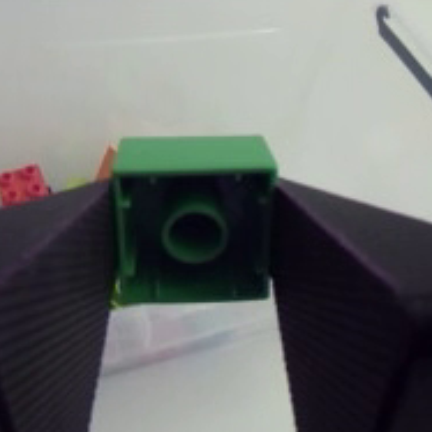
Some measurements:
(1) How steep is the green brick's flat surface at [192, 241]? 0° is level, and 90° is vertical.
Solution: 59°
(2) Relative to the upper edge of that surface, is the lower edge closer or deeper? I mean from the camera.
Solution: deeper
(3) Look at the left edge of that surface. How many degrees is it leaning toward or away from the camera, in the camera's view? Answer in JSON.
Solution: {"direction": "none", "degrees": 0}
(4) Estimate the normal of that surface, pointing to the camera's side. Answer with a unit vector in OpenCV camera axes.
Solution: x=0.04, y=0.44, z=-0.90
